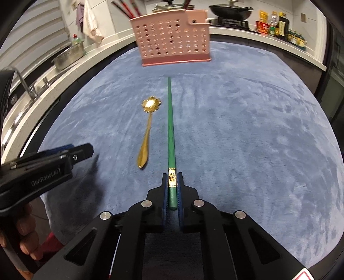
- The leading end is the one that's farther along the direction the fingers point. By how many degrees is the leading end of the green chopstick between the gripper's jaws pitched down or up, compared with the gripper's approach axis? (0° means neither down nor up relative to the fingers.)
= Up by 38°.
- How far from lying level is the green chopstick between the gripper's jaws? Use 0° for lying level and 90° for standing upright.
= 2°.
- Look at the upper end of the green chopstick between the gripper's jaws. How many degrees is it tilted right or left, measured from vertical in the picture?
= Left by 2°.
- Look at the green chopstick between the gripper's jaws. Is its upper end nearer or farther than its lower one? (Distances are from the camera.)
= Farther.
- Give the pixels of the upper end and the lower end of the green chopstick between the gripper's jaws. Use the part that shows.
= column 169, row 77 and column 173, row 210
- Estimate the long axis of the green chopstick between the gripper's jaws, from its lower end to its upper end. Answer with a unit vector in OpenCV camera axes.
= (-0.03, -0.78, 0.63)
